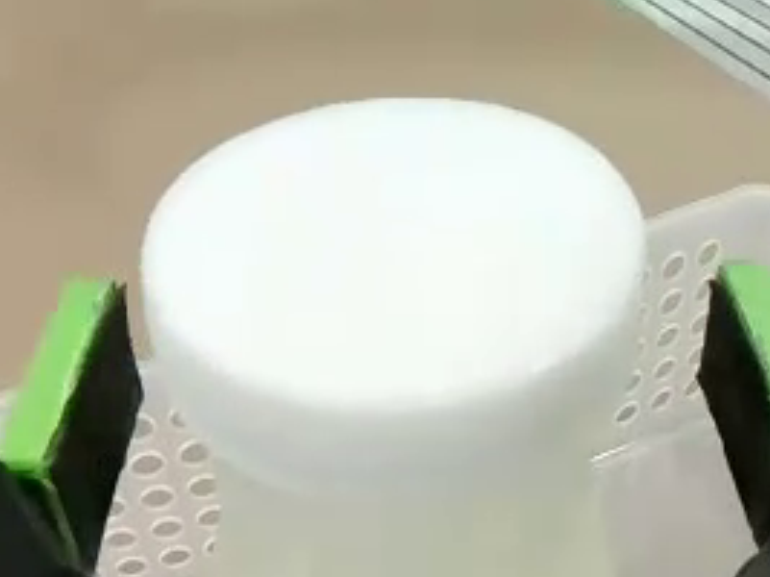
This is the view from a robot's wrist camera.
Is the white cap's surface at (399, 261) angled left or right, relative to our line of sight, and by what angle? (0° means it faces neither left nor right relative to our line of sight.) 6 degrees left
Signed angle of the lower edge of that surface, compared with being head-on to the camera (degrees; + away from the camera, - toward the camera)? -48
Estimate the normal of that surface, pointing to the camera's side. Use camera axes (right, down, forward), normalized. [-0.08, -0.73, -0.68]
